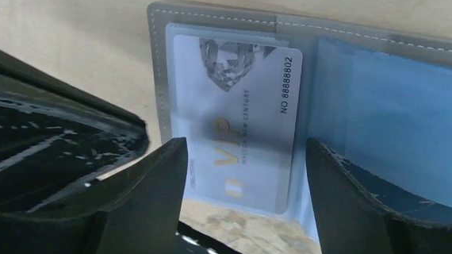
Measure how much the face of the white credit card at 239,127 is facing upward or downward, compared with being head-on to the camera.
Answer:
Downward by 31 degrees.
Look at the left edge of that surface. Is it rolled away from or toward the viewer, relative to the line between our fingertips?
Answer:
Away from the viewer.
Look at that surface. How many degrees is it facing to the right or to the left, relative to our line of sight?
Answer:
To the left by 23 degrees.
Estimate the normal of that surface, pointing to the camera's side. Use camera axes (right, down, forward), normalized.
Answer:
x=-0.37, y=0.49, z=-0.79
